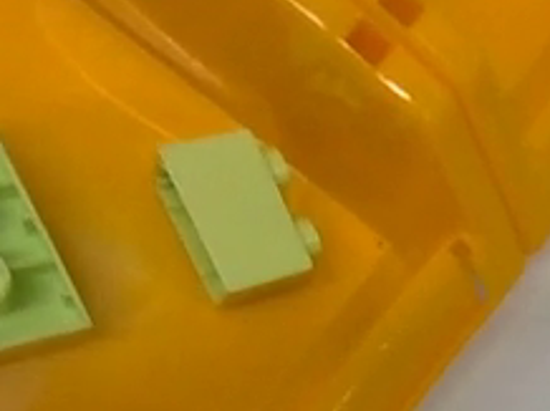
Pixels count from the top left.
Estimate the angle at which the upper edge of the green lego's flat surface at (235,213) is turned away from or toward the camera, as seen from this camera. Away by 11°
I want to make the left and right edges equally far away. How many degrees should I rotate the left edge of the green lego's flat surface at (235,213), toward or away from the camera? Turn it away from the camera by 6°
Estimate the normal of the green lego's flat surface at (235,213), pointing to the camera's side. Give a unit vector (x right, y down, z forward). x=0.13, y=-0.19, z=-0.97
